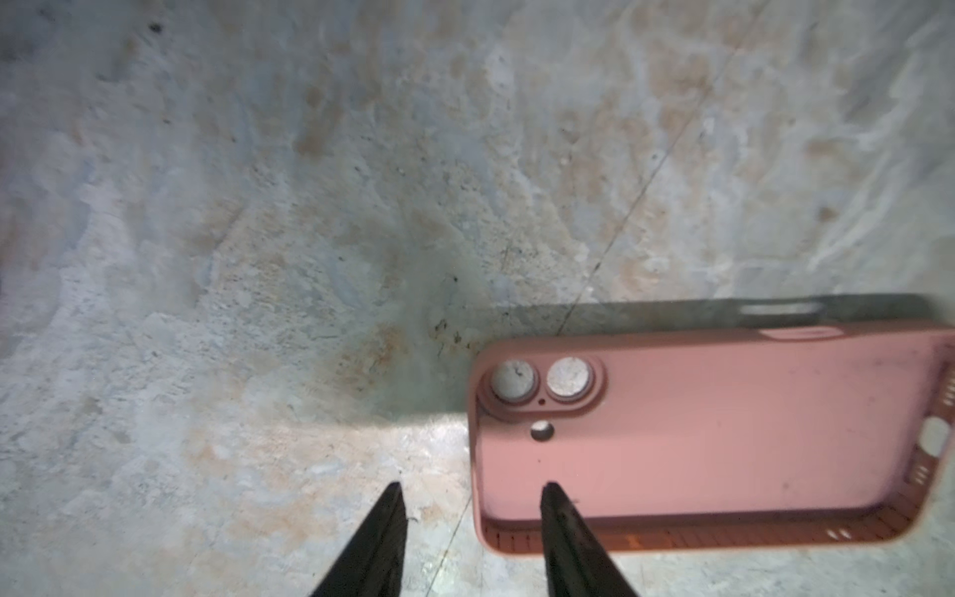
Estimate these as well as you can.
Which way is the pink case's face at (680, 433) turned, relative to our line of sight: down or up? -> Down.
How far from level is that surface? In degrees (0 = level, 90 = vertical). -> 1 degree.
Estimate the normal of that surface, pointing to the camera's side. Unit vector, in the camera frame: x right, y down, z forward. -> [0.02, 0.24, -0.97]
